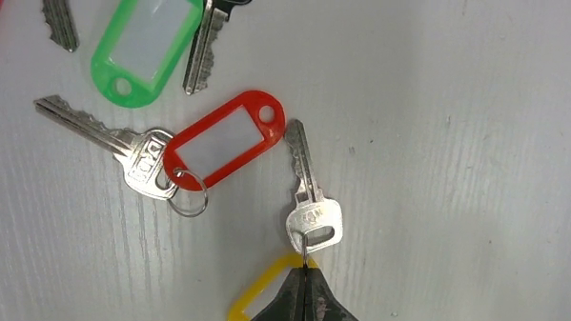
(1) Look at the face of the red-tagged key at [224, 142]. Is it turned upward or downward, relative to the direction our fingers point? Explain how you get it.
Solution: Normal (right, down, forward): [0.18, 0.12, -0.98]
Fingers: [0.04, -0.64, 0.76]
Result: up
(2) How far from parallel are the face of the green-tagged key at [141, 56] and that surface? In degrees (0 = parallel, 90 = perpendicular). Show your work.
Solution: Normal (right, down, forward): [0.15, 0.18, -0.97]
Other normal: [0.18, 0.12, -0.98]
Result: 4 deg
